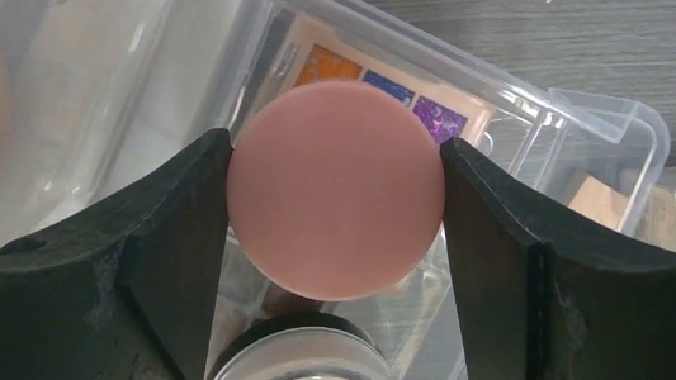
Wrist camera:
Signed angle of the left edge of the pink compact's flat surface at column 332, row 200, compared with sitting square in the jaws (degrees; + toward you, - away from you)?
0
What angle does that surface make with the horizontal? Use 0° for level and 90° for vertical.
11°
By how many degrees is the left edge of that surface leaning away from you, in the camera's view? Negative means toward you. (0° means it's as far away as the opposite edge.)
1
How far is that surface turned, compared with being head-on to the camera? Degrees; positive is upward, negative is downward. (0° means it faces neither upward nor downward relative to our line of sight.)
-4
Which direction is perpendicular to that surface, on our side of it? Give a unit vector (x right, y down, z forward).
(-0.01, 0.05, -1.00)
